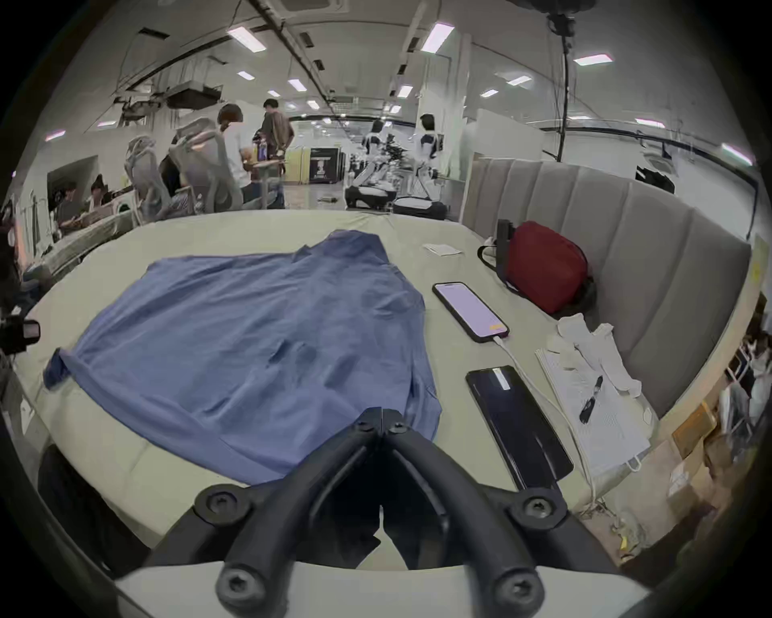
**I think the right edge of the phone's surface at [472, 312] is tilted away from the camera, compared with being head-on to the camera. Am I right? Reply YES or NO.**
YES

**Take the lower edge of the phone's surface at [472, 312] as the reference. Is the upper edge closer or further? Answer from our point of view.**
Further.

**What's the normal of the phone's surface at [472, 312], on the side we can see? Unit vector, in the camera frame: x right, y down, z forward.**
[0.10, -0.80, -0.58]

